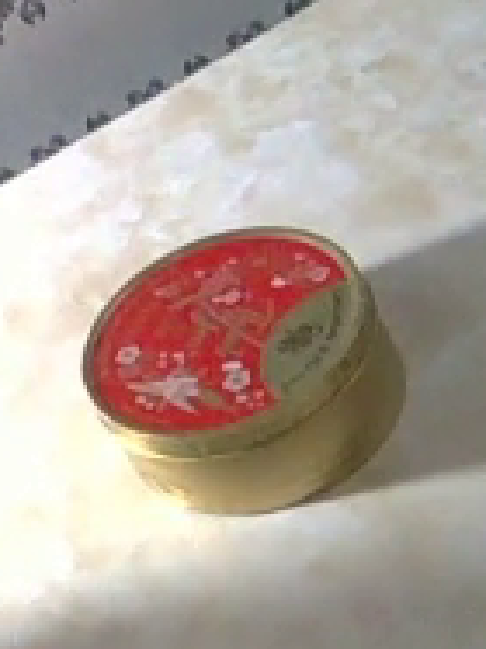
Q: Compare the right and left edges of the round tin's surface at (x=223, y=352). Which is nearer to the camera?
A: right
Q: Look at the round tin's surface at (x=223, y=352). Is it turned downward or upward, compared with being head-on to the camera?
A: up
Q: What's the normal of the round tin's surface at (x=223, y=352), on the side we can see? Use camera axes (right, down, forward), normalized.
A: (-0.35, -0.68, -0.64)
